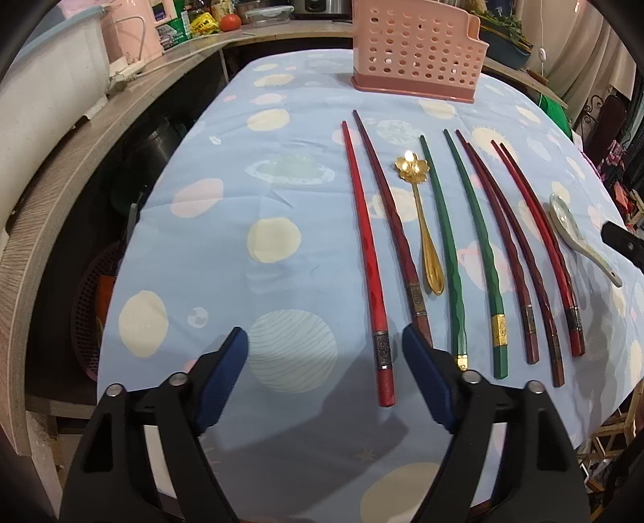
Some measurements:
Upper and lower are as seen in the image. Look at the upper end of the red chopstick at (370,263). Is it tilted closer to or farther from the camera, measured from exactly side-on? Farther.
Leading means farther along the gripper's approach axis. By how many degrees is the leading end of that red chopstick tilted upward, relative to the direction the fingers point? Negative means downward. 47
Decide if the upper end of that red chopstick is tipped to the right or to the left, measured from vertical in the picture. Left.
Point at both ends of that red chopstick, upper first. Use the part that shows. (343,121) and (387,407)
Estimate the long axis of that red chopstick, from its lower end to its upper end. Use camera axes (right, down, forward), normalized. (-0.05, -0.89, 0.46)
